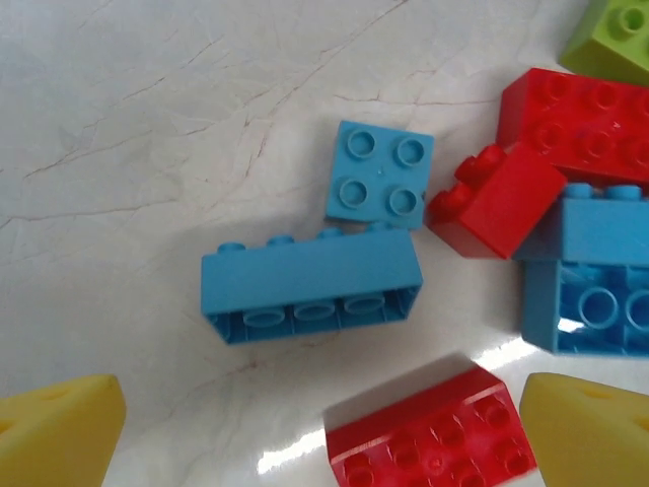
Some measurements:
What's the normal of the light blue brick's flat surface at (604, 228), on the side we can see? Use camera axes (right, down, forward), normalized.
(0.04, -0.05, -1.00)

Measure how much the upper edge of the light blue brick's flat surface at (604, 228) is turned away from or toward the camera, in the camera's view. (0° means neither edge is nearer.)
6° away

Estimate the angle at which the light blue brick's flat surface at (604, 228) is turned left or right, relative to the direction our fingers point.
2° right

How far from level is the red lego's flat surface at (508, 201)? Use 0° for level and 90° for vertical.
1°

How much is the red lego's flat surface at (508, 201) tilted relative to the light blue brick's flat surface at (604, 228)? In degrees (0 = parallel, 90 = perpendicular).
2°

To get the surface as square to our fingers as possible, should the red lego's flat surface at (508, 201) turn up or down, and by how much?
turn it 27° down

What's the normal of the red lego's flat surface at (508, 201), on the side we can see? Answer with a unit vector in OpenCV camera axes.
(0.03, -0.03, -1.00)

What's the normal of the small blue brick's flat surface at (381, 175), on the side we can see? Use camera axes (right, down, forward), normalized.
(0.05, -0.02, -1.00)

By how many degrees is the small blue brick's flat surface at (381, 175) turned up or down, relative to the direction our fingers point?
27° up

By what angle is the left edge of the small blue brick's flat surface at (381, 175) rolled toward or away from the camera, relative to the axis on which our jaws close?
2° toward

